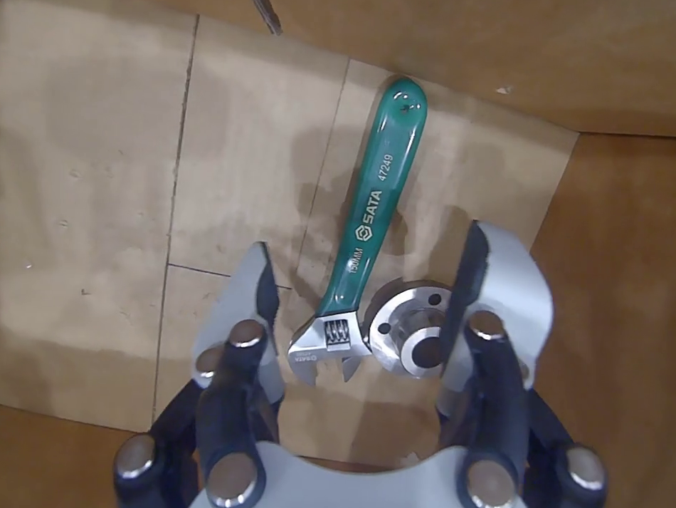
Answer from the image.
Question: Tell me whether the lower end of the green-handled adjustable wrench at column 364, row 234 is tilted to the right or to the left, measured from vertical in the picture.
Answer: to the left

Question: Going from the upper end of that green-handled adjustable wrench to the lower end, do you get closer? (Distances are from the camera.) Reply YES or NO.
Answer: NO

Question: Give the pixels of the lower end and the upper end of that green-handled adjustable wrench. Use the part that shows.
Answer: column 316, row 386 and column 411, row 80

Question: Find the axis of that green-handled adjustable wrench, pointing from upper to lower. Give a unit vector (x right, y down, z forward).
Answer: (-0.26, 0.90, 0.36)

